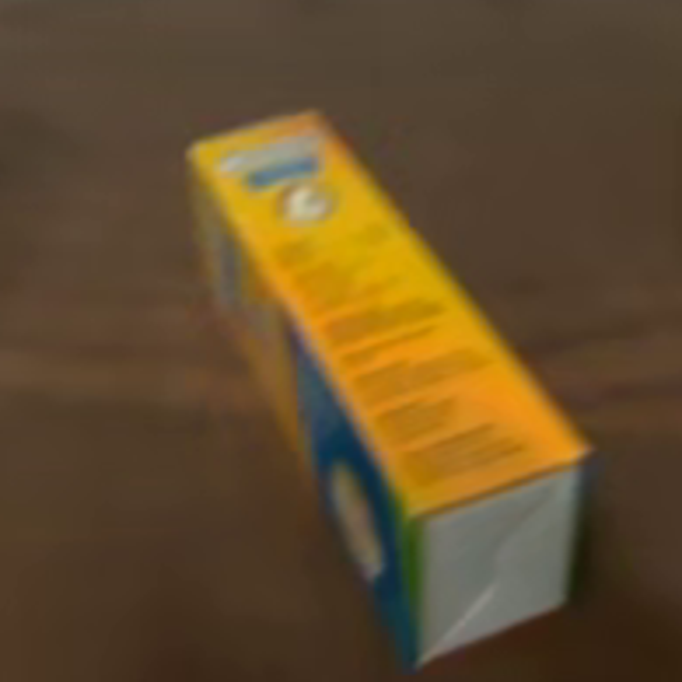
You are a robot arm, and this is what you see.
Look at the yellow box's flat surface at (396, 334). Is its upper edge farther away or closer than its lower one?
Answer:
farther away
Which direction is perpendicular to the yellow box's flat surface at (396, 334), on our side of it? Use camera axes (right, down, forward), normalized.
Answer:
x=-0.01, y=-0.71, z=-0.71
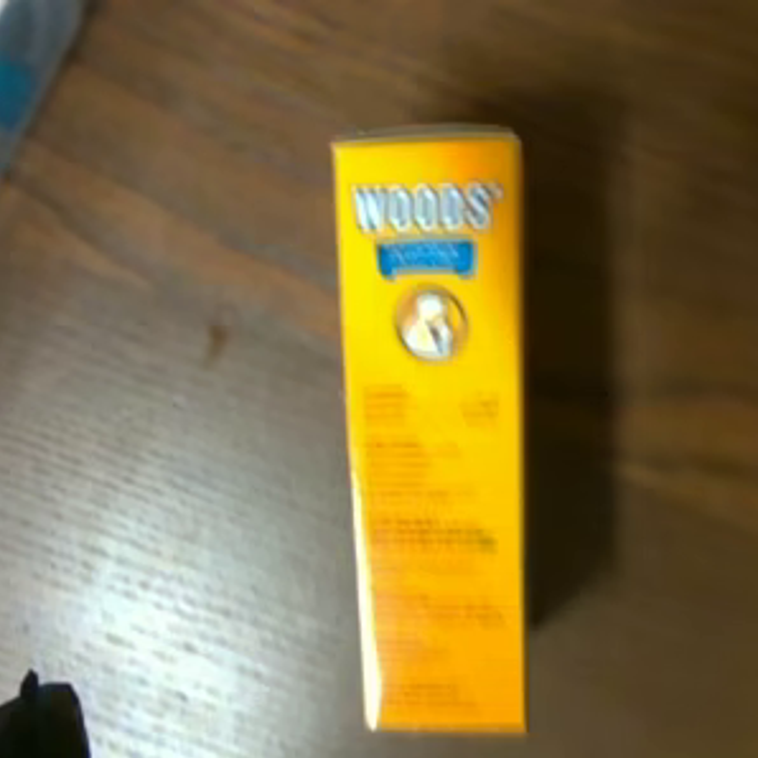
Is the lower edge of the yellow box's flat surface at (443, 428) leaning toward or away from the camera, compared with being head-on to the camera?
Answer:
away
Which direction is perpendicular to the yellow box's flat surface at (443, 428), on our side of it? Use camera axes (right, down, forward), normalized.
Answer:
x=-0.17, y=0.10, z=-0.98
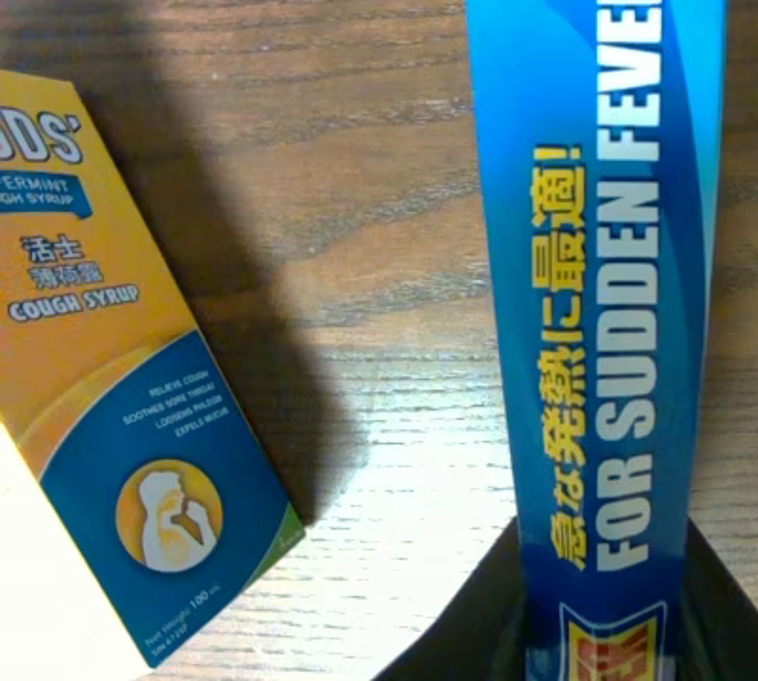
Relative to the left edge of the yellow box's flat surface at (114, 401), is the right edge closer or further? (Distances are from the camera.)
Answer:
further
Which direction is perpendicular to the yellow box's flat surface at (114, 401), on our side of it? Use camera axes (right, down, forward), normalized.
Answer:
x=0.78, y=-0.34, z=-0.52
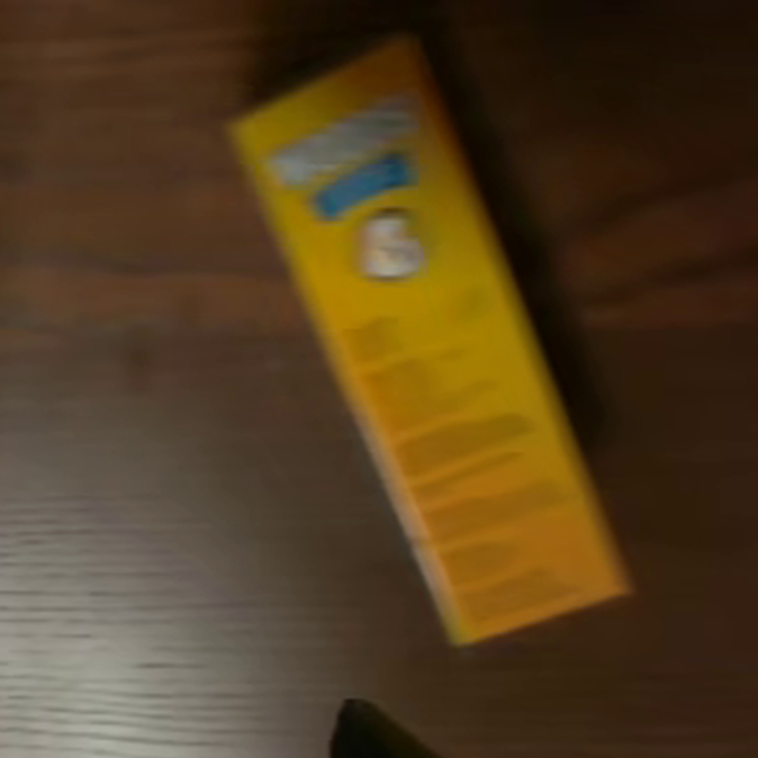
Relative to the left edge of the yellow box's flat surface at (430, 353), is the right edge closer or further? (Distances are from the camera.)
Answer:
further
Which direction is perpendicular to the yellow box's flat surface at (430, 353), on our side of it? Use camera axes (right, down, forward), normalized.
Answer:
x=0.17, y=0.14, z=-0.97
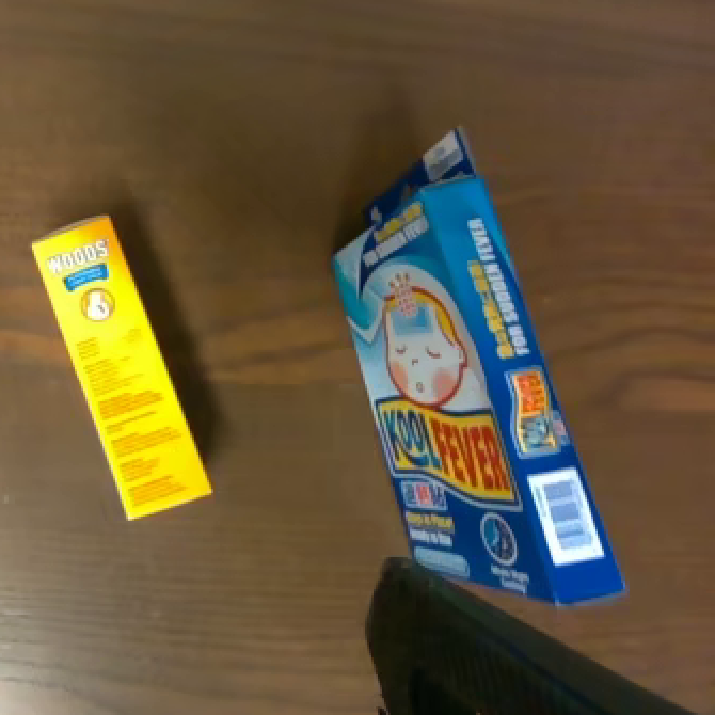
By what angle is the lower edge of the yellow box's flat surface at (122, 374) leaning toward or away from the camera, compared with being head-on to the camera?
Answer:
toward by 6 degrees
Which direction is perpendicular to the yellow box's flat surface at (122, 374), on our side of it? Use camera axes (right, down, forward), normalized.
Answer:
x=0.32, y=-0.13, z=-0.94
